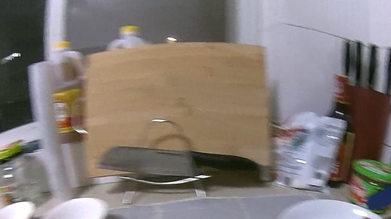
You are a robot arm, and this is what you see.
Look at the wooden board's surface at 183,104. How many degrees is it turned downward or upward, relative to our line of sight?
12° up
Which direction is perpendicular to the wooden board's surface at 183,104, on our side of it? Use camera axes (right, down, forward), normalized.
(0.05, -0.19, -0.98)
